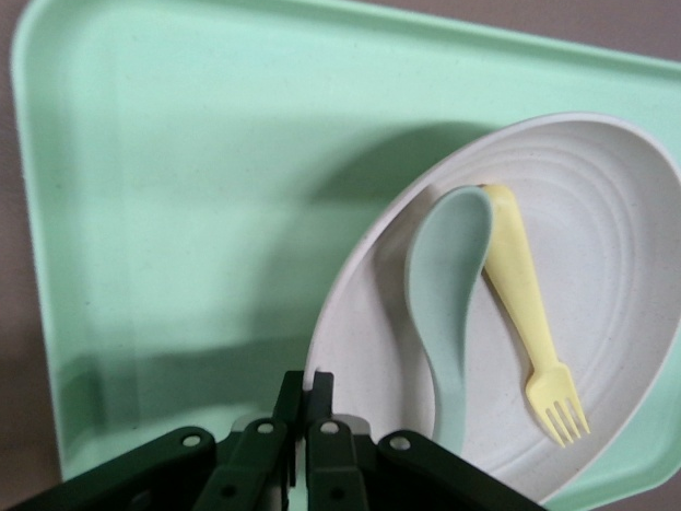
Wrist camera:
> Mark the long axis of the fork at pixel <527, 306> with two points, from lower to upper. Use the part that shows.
<569, 446> and <490, 183>
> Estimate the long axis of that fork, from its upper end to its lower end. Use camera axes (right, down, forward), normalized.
x=0.40, y=0.83, z=0.38
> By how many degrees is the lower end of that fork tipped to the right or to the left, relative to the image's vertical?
17 deg right
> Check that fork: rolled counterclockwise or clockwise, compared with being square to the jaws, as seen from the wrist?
CCW
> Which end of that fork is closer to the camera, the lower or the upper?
Upper
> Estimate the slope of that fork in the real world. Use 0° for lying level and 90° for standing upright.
1 deg
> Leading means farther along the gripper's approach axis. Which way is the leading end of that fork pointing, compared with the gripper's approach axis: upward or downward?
Down
